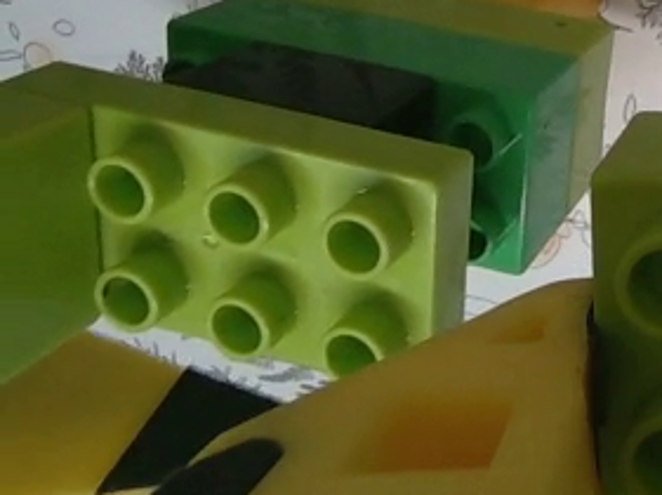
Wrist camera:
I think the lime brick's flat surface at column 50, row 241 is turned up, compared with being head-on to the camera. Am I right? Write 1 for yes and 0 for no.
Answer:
0
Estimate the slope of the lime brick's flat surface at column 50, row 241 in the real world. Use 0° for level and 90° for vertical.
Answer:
85 degrees
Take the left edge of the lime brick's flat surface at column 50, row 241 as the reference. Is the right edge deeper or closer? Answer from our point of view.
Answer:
deeper
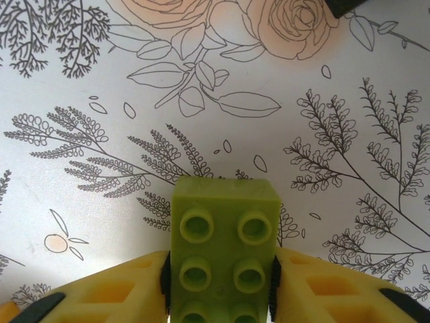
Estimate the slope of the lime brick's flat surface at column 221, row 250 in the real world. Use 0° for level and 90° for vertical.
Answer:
2 degrees
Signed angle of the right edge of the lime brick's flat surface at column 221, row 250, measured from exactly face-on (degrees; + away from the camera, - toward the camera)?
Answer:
1
